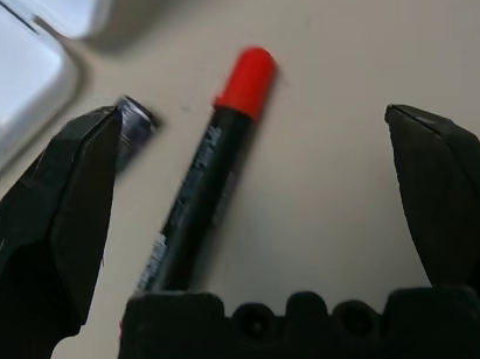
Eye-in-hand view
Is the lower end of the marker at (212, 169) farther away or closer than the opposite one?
closer
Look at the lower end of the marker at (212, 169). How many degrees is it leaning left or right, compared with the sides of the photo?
23 deg left
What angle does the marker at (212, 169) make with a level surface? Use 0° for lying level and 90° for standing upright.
1 deg
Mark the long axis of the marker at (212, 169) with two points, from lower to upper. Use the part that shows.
(156, 299) and (264, 49)
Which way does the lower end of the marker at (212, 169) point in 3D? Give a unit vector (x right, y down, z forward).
[-0.37, 0.90, -0.24]
